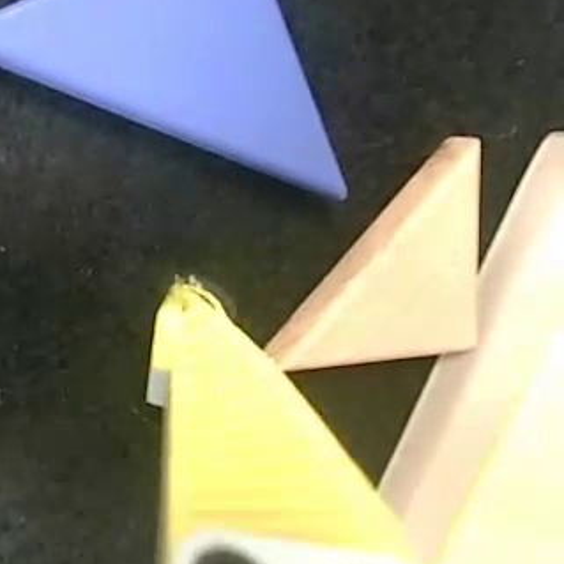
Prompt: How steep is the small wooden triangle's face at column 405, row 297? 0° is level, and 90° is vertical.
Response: 4 degrees.

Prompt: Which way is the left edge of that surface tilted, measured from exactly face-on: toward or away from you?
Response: Toward me.

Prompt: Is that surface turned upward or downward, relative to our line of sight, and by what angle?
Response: 18 degrees downward.

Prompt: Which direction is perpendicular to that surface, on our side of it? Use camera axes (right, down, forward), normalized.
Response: (0.46, 0.25, -0.85)

